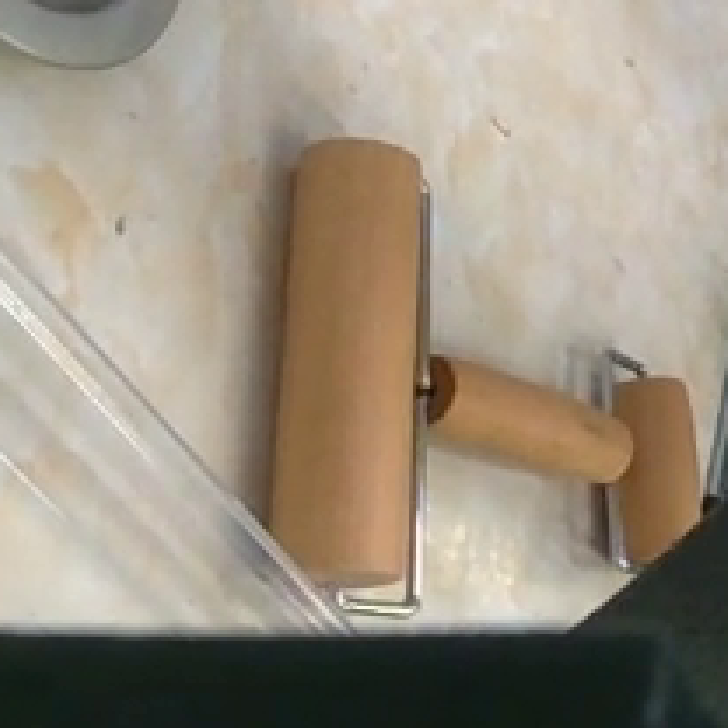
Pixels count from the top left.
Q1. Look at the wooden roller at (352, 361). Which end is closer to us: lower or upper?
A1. lower

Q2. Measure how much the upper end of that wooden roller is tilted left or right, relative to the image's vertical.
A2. 2 deg right

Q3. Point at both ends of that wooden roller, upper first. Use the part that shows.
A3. (360, 141) and (344, 589)

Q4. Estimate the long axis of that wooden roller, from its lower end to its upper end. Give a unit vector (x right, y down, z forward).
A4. [0.01, -0.96, 0.26]

